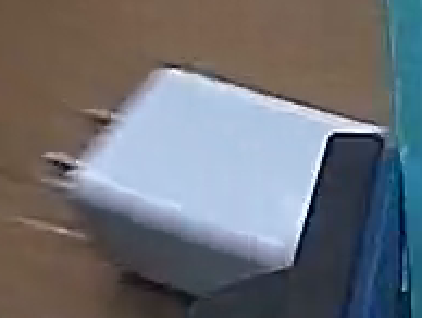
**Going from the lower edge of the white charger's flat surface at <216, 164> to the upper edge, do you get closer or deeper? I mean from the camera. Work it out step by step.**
Normal (right, down, forward): (-0.30, -0.63, -0.71)
Result: deeper

